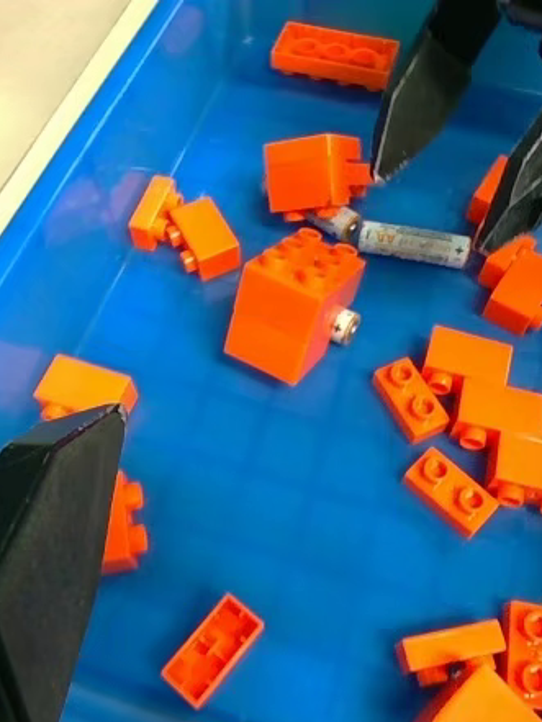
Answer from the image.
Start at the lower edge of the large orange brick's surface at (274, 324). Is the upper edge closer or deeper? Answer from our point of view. closer
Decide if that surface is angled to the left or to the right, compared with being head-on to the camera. to the left
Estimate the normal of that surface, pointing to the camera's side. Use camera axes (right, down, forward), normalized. (-0.42, 0.40, -0.82)
